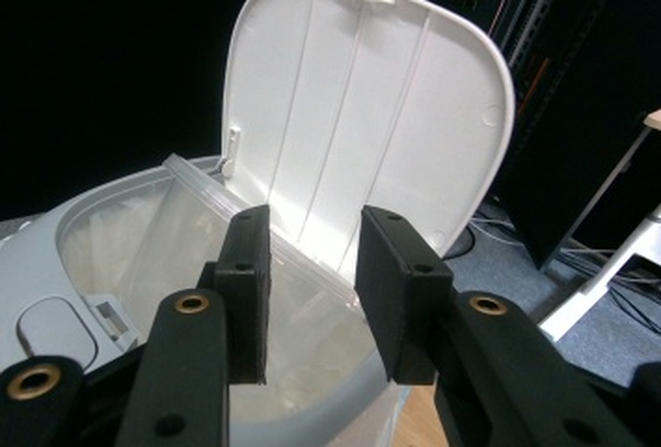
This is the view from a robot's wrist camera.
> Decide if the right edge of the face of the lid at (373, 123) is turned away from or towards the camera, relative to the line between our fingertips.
Towards
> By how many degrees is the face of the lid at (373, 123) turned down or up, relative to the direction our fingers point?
4 degrees down
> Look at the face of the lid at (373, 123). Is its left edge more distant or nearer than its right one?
More distant
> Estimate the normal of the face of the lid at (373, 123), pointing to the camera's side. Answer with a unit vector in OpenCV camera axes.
x=-0.60, y=0.27, z=-0.75
